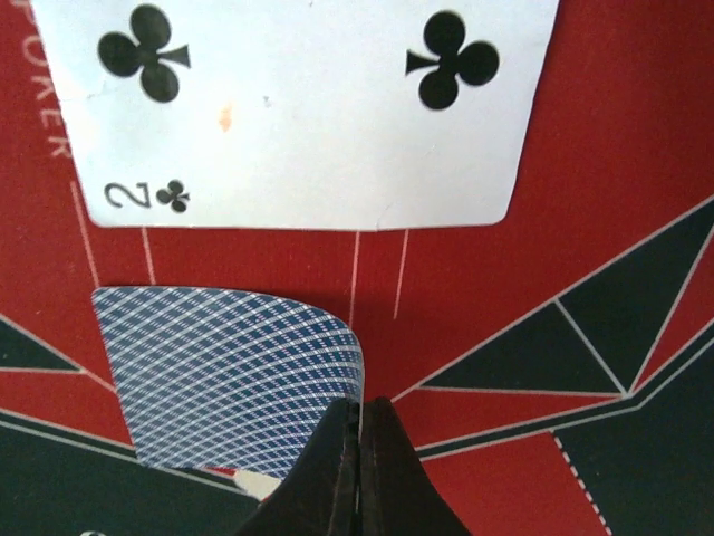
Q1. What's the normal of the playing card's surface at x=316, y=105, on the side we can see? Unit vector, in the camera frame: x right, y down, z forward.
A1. (0.01, 0.49, -0.87)

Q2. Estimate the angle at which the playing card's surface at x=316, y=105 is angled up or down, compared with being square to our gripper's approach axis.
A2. 2° down

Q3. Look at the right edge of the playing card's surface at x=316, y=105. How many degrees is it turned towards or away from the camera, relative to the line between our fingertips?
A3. 1° away

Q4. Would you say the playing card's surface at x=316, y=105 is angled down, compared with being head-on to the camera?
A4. Yes

